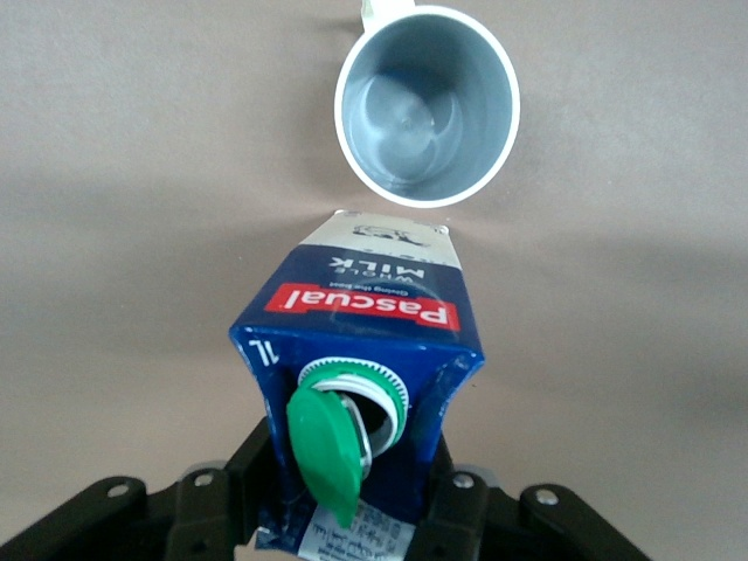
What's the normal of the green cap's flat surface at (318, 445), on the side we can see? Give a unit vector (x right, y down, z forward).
x=-0.48, y=0.26, z=-0.84
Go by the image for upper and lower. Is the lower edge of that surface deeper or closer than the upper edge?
Deeper.
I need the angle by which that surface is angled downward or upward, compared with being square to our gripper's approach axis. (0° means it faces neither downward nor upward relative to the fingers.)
Down by 12 degrees.
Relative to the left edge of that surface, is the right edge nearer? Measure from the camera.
Yes.
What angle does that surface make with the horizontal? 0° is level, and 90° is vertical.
30 degrees.
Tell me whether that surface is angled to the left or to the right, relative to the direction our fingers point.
Left.
